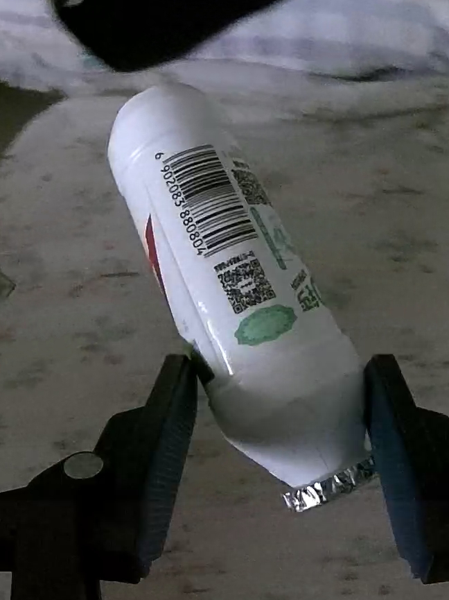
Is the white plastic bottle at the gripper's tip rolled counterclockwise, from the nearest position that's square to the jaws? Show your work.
Ends: upper (x=149, y=87); lower (x=341, y=491)
Axis, lower to upper (right, down, forward): [-0.41, -0.89, 0.22]
Fingers: [0.12, -0.42, 0.90]
Result: Yes.
